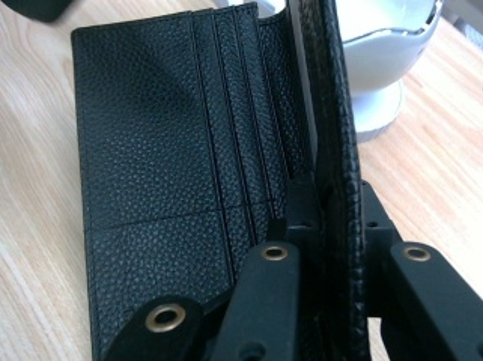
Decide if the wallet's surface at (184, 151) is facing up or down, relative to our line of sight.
Up.
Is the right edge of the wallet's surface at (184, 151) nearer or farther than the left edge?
Nearer.
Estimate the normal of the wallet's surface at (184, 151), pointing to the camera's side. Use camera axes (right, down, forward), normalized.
(-0.12, -0.24, -0.96)
